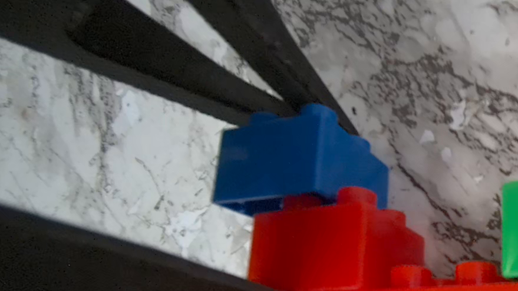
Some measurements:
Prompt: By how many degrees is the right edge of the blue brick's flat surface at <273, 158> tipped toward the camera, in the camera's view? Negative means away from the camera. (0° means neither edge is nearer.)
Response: 45

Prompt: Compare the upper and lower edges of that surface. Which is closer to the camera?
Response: the lower edge

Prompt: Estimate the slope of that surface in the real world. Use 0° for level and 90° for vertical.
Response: 1°

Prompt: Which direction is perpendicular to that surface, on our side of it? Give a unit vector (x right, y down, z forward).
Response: [-0.68, -0.37, -0.63]

